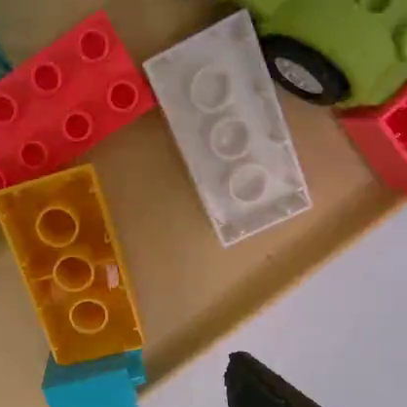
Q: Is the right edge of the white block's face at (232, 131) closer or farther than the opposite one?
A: farther
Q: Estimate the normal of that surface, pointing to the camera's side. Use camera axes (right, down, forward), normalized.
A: x=0.21, y=0.29, z=-0.93
